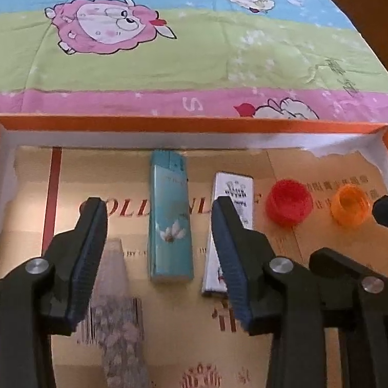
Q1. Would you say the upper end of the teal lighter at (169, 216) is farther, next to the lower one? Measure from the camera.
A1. yes

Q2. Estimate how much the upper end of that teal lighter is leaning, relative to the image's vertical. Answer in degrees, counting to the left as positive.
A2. 1

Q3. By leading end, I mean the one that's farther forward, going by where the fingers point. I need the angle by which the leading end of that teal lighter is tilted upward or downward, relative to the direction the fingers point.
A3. upward by 33 deg

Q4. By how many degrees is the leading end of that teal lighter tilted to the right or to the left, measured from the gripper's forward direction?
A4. 0 deg

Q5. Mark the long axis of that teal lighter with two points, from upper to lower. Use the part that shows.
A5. (168, 150) and (170, 281)

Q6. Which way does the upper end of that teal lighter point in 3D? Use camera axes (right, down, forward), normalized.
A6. x=-0.06, y=-0.88, z=0.48

